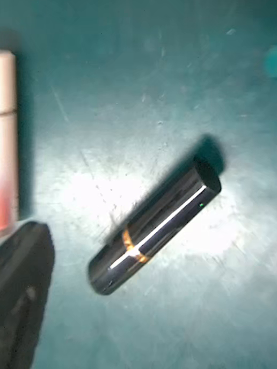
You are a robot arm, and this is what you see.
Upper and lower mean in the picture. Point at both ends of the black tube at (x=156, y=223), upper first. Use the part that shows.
(x=211, y=167) and (x=92, y=288)
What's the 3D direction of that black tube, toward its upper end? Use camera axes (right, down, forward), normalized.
x=0.64, y=-0.60, z=-0.48
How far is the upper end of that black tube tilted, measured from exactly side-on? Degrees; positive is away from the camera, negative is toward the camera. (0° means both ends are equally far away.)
-31
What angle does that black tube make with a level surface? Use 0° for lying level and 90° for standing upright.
1 deg
